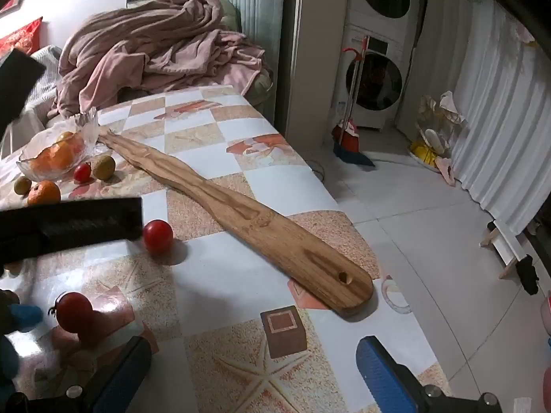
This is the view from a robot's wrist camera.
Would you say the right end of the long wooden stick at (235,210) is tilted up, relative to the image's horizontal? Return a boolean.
false
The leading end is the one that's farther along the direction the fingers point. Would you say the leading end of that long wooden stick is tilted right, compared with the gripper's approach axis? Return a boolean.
false
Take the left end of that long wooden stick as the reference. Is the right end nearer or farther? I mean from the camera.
nearer
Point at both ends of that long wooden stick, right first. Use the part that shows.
(368,301) and (97,132)
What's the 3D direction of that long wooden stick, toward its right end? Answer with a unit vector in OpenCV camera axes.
[0.78, 0.45, -0.44]
